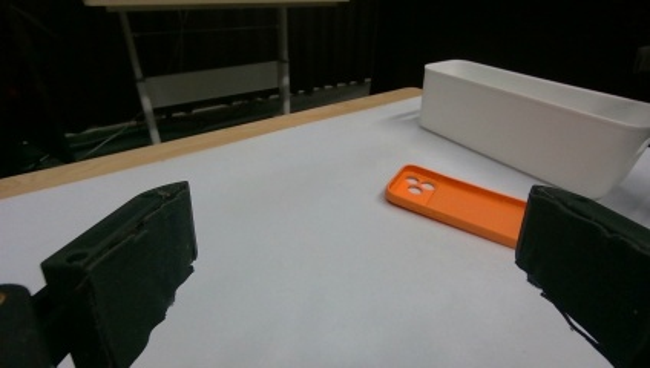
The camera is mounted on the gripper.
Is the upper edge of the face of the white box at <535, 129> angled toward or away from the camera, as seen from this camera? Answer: Toward
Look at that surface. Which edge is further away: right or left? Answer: Left
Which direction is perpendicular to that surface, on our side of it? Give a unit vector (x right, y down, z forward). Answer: [-0.81, 0.35, -0.47]
